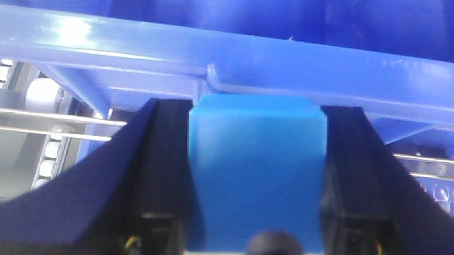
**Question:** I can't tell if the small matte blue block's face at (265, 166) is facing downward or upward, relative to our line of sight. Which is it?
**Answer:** downward

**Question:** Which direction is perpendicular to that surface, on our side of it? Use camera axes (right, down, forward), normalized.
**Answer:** x=0.01, y=0.27, z=-0.96

